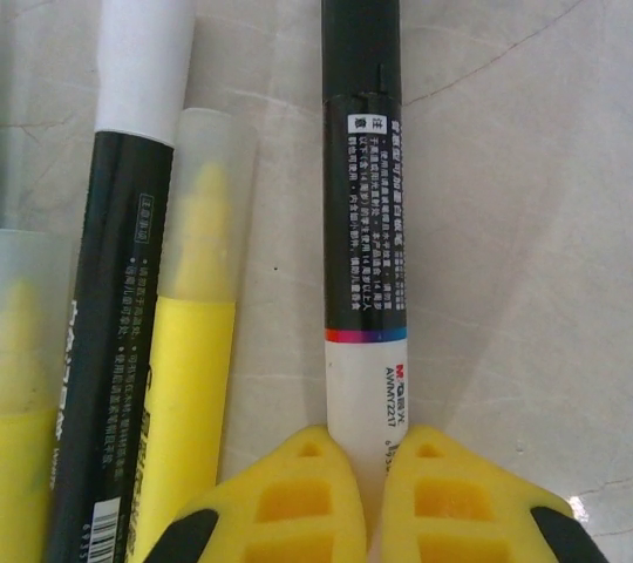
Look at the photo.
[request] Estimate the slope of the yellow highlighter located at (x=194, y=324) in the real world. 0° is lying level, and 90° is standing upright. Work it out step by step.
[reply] Ends: upper (x=222, y=113); lower (x=164, y=560)
Axis, lower to upper (right, down, forward): x=0.11, y=-0.99, z=0.08
Up: x=-0.14, y=0.00, z=-0.99
Result: 6°
